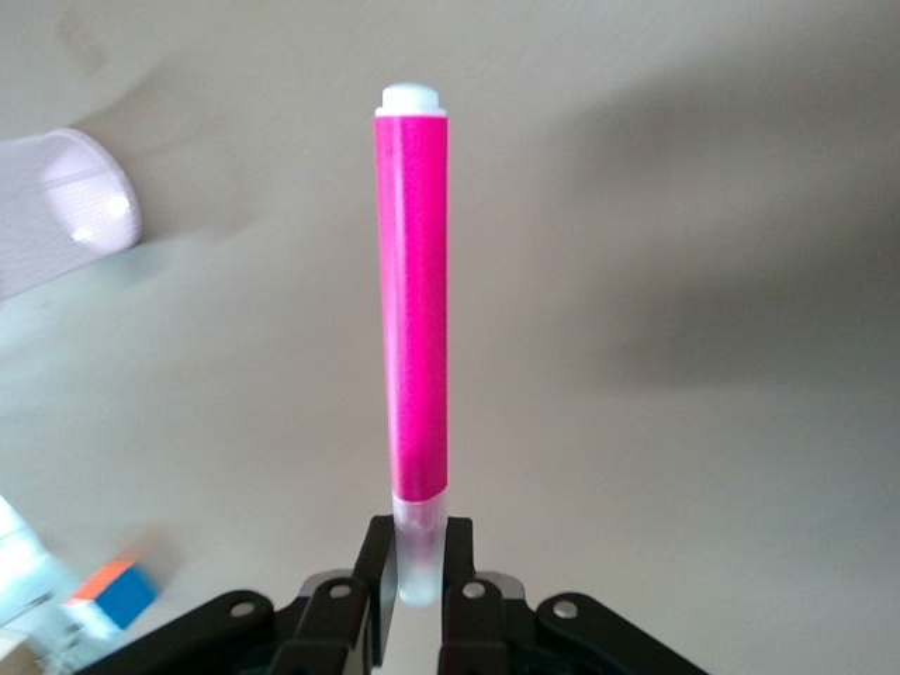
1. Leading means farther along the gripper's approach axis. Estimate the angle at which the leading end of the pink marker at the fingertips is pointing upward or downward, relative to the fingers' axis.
74 deg down
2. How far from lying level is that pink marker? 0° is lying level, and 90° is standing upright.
11 deg
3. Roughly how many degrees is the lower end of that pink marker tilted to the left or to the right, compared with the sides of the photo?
1 deg right
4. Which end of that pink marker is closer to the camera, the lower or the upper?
Upper
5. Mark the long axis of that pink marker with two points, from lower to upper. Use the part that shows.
x=421, y=605 and x=408, y=83
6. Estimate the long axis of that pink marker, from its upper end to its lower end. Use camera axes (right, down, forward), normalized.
(0.00, 0.94, 0.35)
